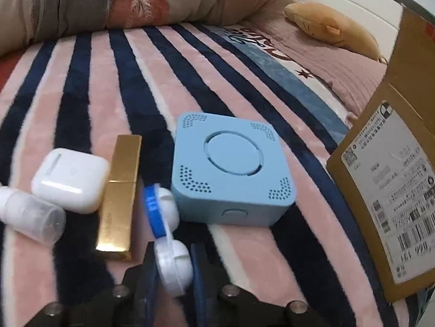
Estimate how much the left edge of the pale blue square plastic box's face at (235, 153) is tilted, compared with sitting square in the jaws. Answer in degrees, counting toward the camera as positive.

4

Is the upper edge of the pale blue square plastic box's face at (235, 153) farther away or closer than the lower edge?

Farther away.

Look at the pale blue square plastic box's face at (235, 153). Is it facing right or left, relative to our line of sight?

Right.

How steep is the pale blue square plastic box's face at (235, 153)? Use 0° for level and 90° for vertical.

1 degree.

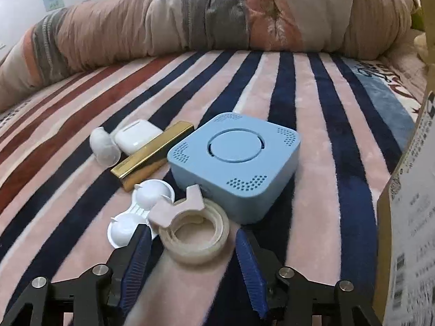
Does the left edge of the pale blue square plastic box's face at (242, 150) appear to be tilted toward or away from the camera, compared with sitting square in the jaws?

Away from the camera.

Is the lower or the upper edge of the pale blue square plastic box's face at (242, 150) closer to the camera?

The lower edge.

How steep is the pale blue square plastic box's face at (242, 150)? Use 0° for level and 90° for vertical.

2 degrees.

